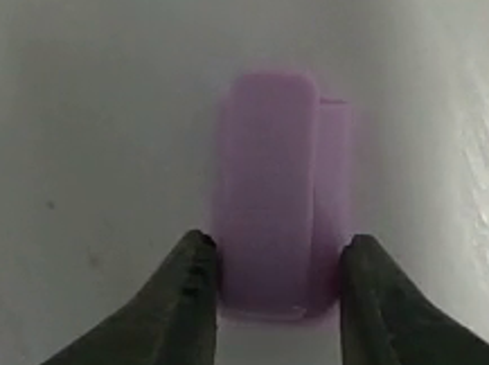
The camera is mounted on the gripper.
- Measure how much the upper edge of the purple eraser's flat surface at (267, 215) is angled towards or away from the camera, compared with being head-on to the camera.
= towards the camera by 2°
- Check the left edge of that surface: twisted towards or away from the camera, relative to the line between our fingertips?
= away from the camera
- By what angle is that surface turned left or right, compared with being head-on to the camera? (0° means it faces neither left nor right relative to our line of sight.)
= left by 10°
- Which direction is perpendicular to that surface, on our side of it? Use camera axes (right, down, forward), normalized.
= [-0.19, 0.00, -0.98]
